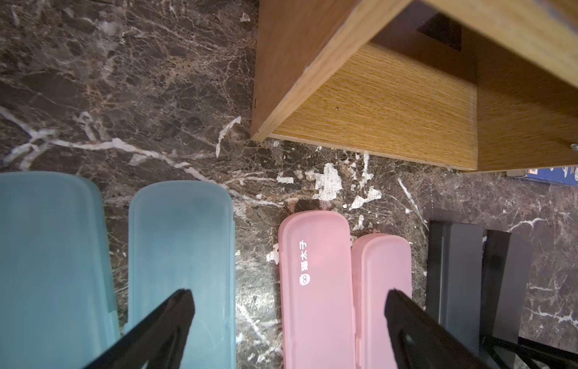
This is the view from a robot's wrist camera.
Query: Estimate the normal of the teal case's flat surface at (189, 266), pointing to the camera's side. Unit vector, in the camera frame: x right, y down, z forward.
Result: x=0.34, y=-0.04, z=-0.94
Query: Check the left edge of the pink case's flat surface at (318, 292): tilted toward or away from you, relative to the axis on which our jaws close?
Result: toward
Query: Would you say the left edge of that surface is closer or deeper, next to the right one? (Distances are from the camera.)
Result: closer
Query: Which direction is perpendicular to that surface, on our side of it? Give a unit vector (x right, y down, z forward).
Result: x=0.37, y=-0.03, z=-0.93
